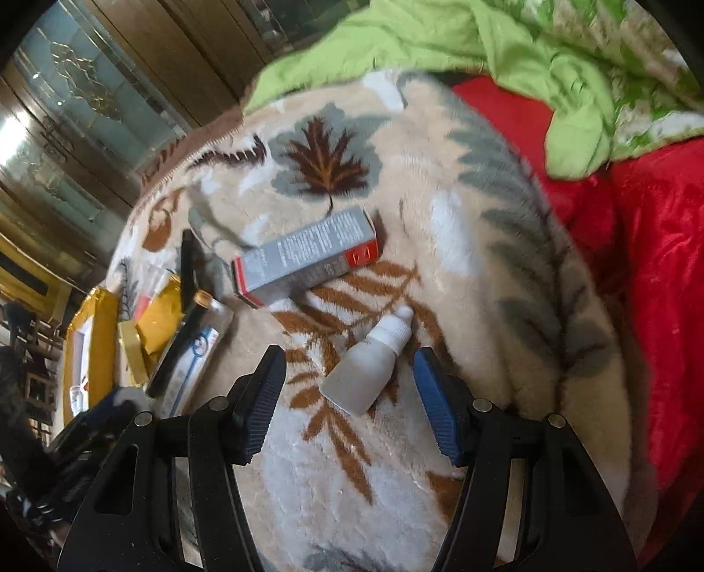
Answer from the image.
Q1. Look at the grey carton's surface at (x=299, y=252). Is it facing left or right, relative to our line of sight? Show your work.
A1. Normal (right, down, forward): x=-0.15, y=-0.34, z=-0.93
Result: left

